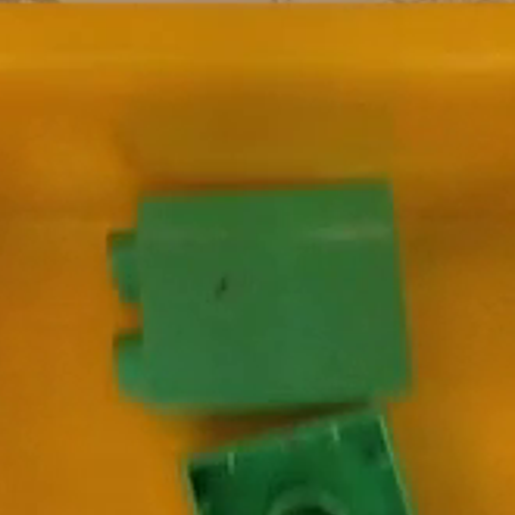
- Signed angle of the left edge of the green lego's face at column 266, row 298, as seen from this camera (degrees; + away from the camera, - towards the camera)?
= -2
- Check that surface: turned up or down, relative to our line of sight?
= up
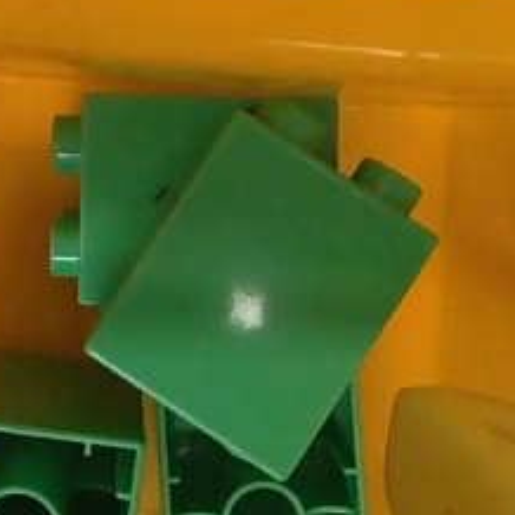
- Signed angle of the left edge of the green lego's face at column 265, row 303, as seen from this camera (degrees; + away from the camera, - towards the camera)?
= -7
